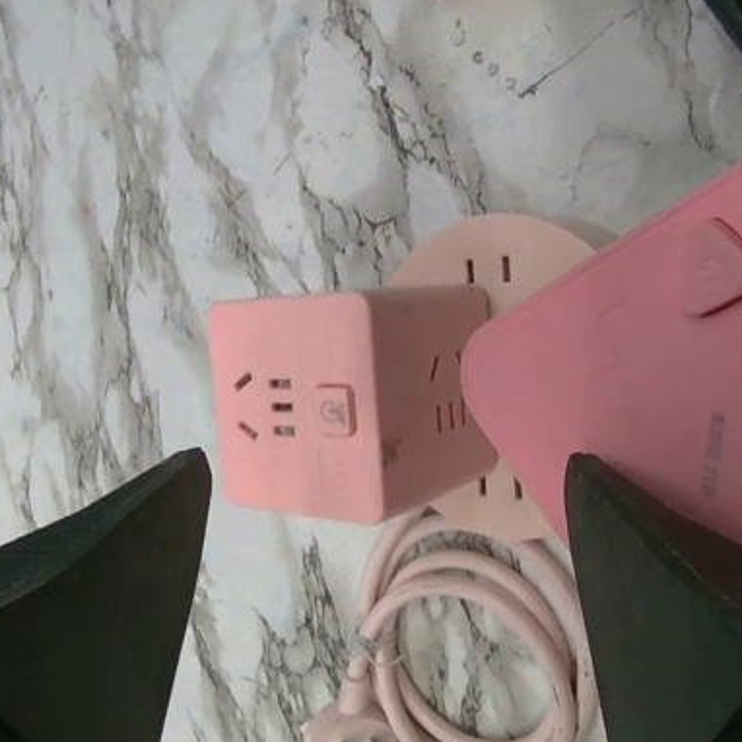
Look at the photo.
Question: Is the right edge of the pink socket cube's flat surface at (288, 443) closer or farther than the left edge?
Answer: Closer.

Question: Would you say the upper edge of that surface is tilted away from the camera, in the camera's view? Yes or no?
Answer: No.

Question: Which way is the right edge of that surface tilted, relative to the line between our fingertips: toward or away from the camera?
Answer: Toward the camera.

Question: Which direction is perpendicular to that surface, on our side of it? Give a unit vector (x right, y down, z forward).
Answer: (-0.61, 0.12, -0.78)

